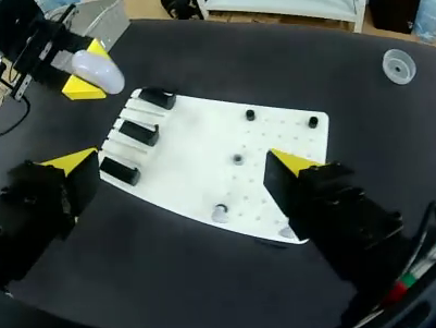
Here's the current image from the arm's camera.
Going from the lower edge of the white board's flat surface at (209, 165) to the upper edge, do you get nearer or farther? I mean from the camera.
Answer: farther
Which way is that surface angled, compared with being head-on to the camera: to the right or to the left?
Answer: left
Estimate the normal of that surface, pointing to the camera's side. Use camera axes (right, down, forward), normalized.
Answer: x=-0.20, y=-0.33, z=-0.92
